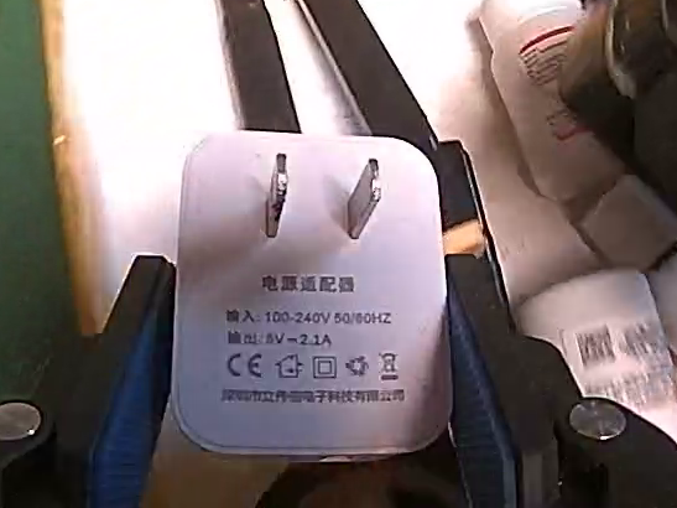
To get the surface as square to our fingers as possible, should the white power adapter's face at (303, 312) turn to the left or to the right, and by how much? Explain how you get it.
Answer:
Normal (right, down, forward): [0.08, -0.20, -0.98]
Fingers: [-0.05, -0.47, 0.88]
Result: Turn it left by 2°
